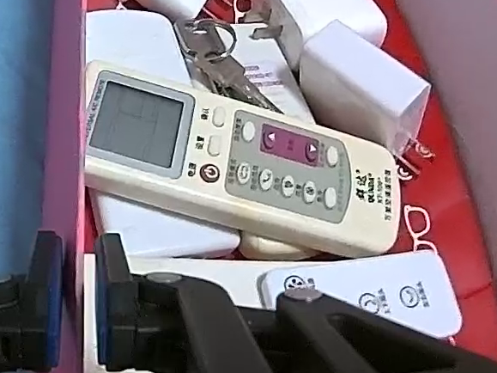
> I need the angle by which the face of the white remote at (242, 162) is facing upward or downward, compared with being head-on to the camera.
up by 30°
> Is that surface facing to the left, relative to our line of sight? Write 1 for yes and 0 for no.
0
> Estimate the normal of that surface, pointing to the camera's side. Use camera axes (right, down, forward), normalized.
x=0.34, y=-0.44, z=-0.83
